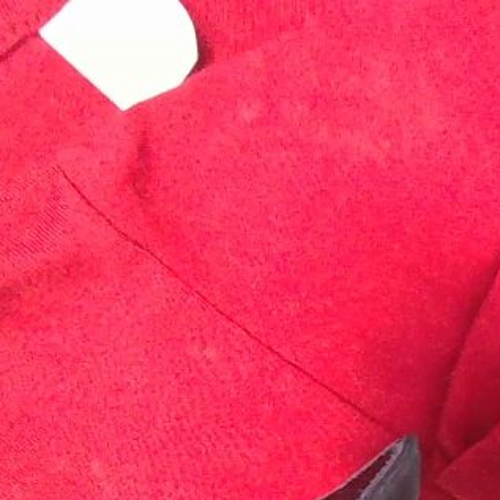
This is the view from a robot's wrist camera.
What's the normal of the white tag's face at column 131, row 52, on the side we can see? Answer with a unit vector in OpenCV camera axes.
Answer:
[-0.22, 0.03, -0.98]
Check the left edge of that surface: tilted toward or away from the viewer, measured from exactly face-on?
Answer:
Away
